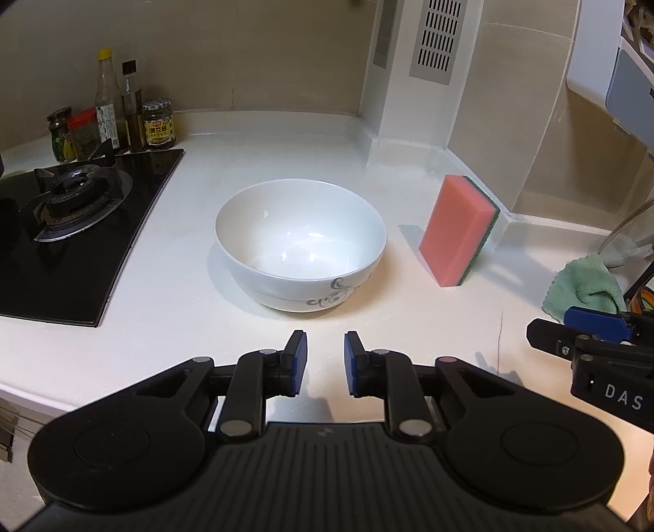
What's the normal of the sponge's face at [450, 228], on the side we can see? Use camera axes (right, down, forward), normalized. [-0.95, 0.08, -0.29]
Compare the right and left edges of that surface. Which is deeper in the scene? the left edge
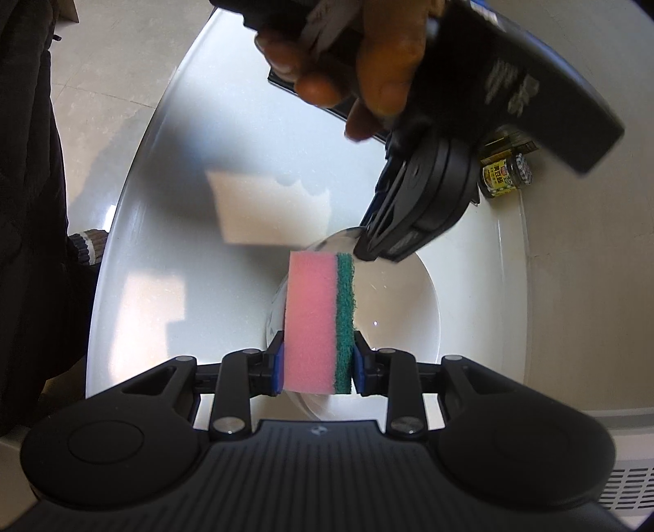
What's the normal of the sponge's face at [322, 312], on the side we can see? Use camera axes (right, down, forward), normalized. [-0.04, -0.38, -0.92]
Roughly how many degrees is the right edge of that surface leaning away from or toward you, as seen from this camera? toward me by 3 degrees
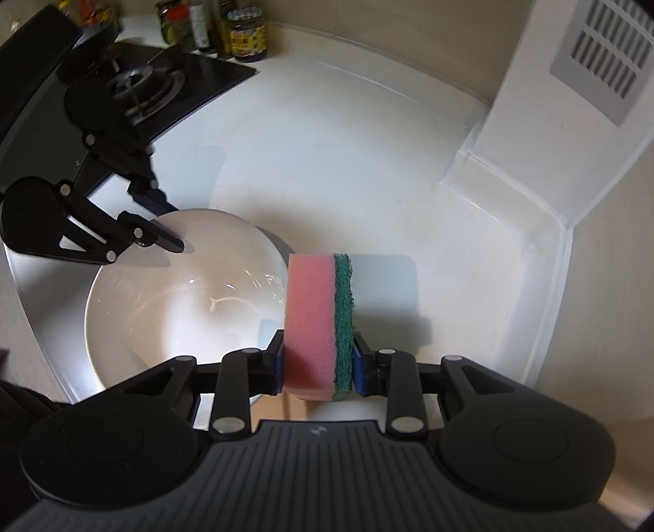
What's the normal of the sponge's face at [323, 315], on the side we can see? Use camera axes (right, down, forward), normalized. [-0.01, -0.51, -0.86]
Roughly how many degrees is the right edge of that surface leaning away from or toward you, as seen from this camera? toward me by 1 degree
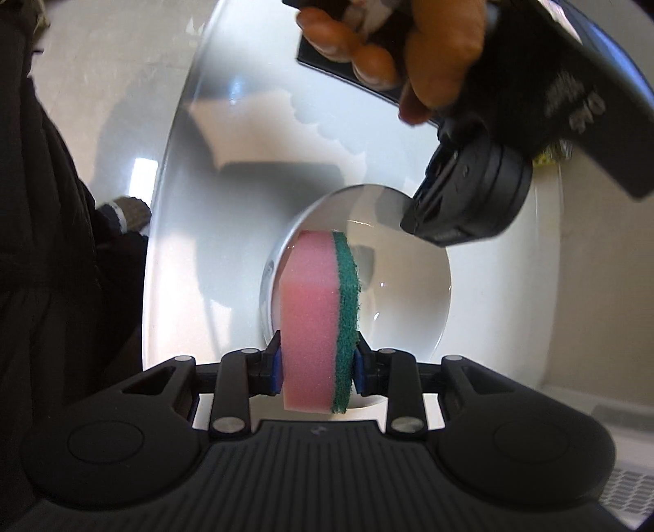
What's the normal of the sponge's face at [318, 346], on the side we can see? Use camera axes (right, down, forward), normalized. [-0.06, 0.15, -0.99]
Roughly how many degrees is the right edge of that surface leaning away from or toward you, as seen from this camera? toward me by 5 degrees
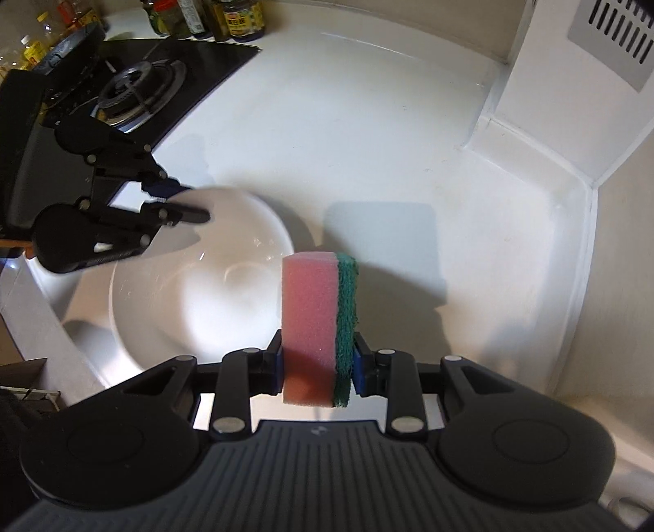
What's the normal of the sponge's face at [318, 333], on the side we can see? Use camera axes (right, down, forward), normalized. [-0.02, -0.03, -1.00]
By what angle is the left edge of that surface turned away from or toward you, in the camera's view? away from me by 3 degrees
